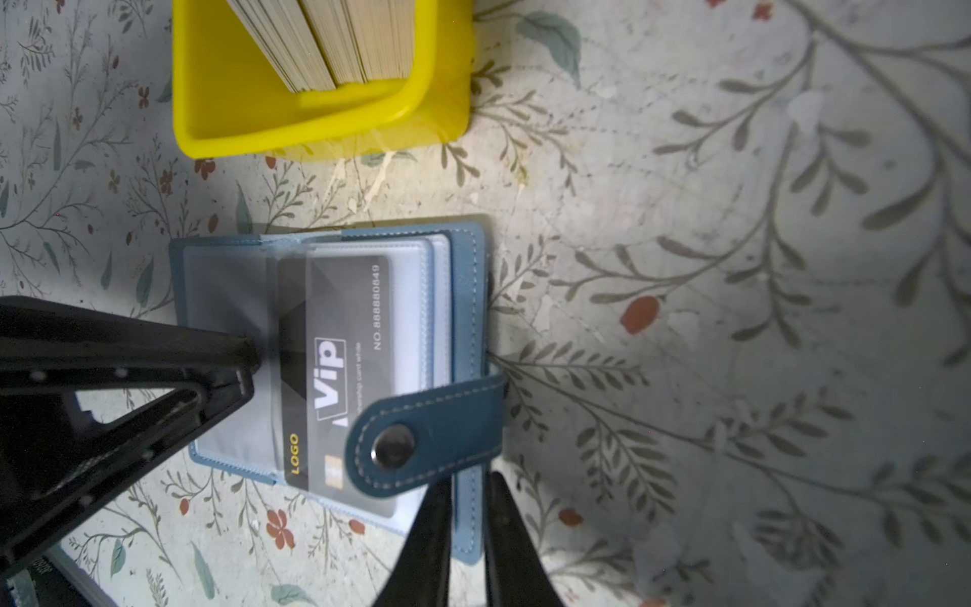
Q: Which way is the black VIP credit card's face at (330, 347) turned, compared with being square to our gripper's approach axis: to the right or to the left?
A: To the left.
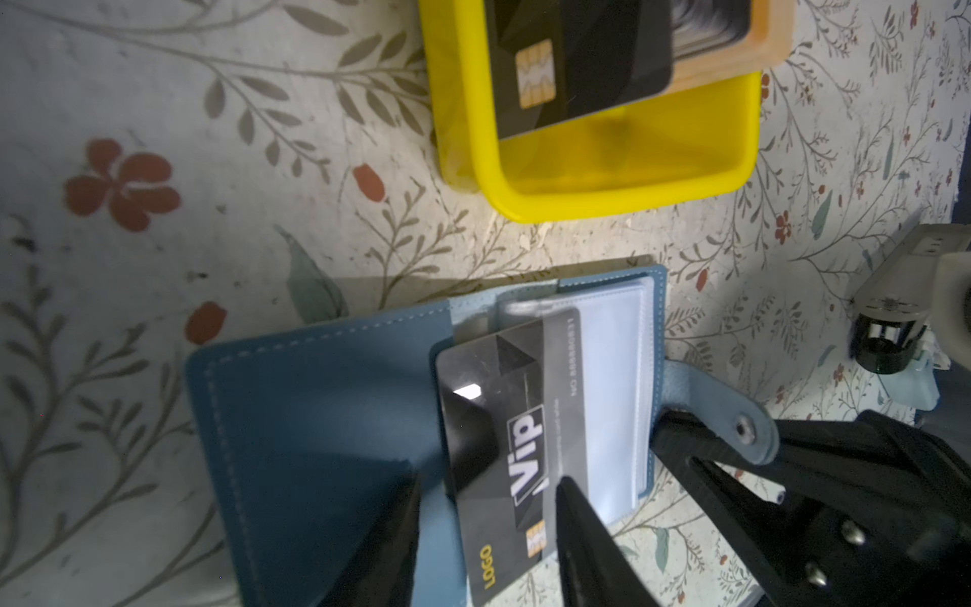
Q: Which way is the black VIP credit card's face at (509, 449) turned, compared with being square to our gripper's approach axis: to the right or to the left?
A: To the right.
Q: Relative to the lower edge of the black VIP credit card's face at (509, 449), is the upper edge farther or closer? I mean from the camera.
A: Closer.
